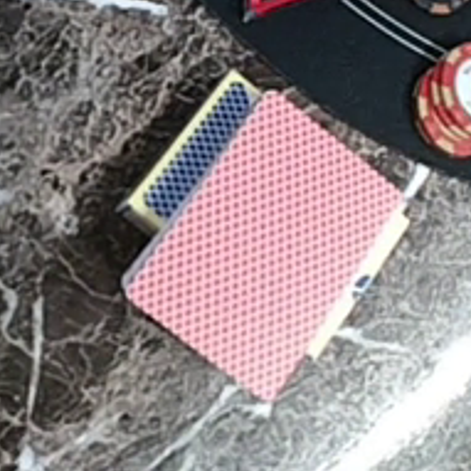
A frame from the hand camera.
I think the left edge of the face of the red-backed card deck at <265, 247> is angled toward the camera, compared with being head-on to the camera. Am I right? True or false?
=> True.
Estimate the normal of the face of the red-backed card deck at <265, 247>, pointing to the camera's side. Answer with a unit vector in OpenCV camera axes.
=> [0.30, -0.07, -0.95]
